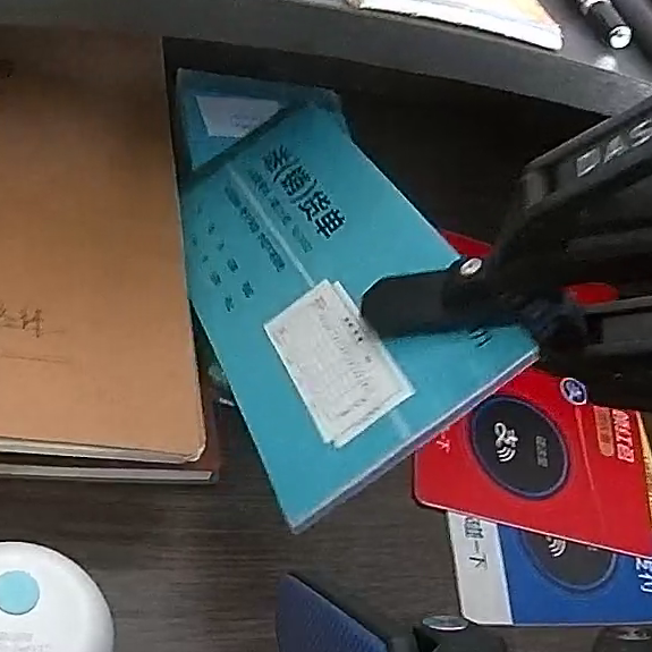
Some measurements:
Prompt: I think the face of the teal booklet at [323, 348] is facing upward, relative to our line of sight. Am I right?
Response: Yes.

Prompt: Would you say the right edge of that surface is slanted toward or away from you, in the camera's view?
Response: Toward.

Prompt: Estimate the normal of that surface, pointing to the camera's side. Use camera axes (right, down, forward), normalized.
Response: [-0.49, -0.48, -0.73]

